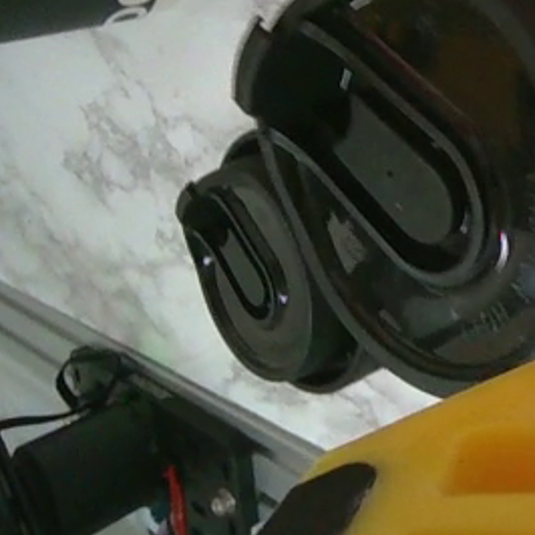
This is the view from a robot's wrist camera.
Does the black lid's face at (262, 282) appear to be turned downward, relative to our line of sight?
Yes
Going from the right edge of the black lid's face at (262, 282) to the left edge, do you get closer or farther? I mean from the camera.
Farther
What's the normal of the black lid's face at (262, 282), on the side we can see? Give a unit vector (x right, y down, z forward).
(-0.84, 0.32, -0.44)
